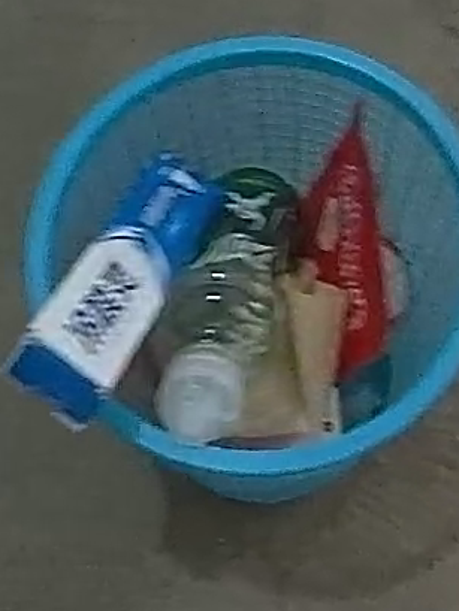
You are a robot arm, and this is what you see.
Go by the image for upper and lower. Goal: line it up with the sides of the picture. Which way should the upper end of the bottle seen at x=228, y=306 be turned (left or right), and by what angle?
Turn it left by 19 degrees.
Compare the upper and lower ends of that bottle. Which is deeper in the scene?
Upper.
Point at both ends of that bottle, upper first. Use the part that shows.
x=270, y=171 and x=178, y=439
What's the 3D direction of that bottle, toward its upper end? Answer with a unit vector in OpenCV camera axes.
x=0.21, y=-0.59, z=0.78
